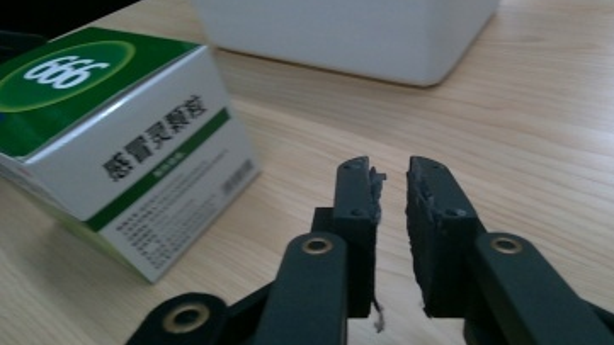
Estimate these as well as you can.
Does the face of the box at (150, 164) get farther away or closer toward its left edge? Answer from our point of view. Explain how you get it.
Normal (right, down, forward): x=0.82, y=0.30, z=-0.49
Result: Closer
